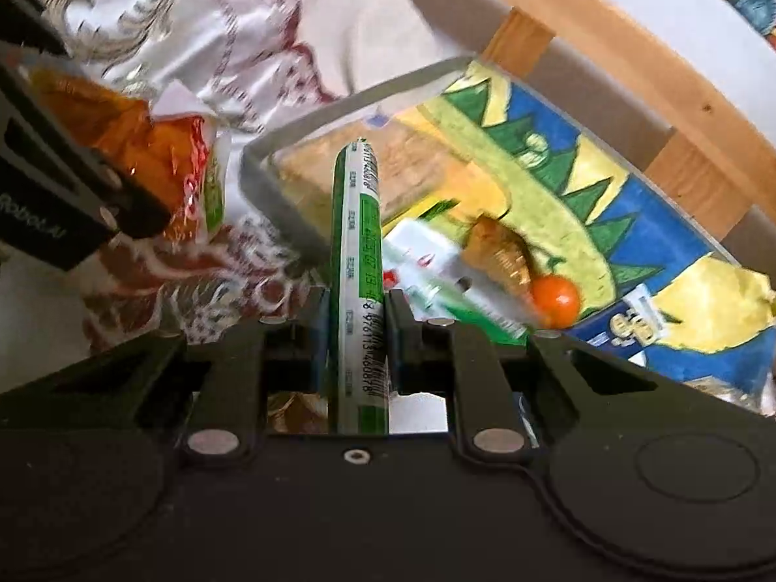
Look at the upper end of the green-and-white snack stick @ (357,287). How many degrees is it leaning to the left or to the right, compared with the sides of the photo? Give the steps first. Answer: Ends: upper (354,139); lower (359,434)
Result: 1 degree left
